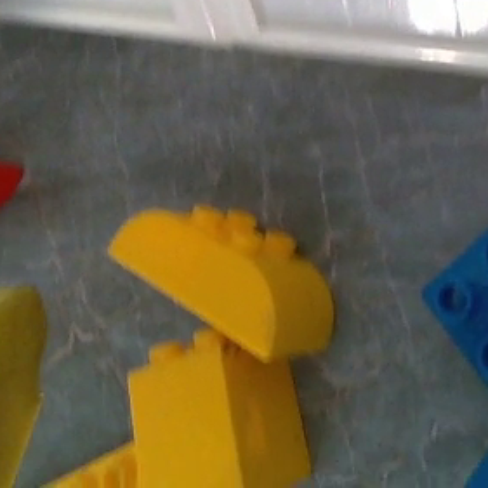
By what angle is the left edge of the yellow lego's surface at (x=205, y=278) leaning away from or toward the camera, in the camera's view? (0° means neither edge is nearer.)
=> 38° away from the camera
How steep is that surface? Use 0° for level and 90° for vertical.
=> 2°
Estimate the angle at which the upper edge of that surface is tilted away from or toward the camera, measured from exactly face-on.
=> 3° away from the camera
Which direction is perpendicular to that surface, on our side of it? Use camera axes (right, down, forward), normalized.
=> (-0.58, -0.07, -0.81)
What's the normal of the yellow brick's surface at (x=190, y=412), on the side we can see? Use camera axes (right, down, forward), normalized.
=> (-0.59, -0.07, -0.80)
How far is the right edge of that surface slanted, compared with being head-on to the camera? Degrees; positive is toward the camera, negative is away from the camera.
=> 40
